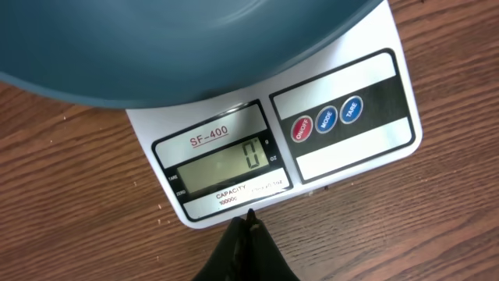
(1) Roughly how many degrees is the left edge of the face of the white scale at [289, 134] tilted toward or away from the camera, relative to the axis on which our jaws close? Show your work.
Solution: Normal (right, down, forward): x=-0.03, y=0.23, z=-0.97
Line between the fingertips: x=1.00, y=0.01, z=0.00
Result: Away by 1°
